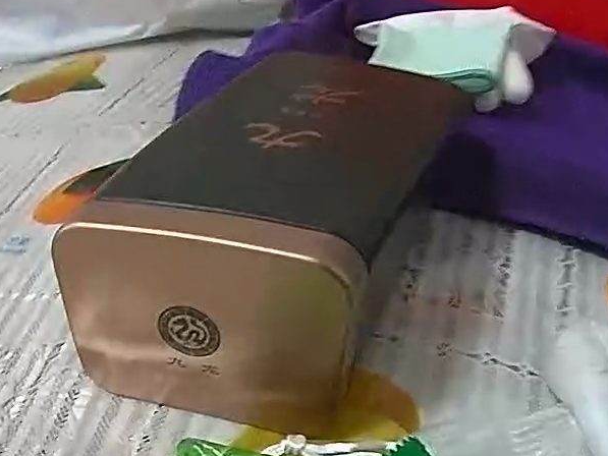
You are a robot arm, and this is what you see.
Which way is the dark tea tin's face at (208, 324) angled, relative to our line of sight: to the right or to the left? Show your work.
Normal (right, down, forward): [-0.33, 0.50, -0.80]
Result: To the left.
